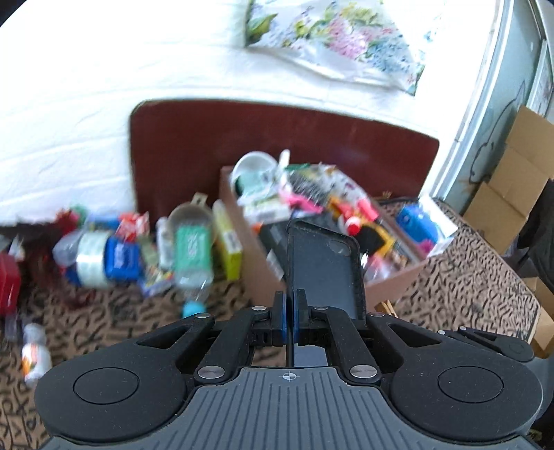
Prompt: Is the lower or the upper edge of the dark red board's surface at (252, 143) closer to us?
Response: Upper

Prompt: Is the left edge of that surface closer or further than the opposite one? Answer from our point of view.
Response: Closer

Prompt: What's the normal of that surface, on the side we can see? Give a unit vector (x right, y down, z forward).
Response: [0.42, 0.59, -0.69]

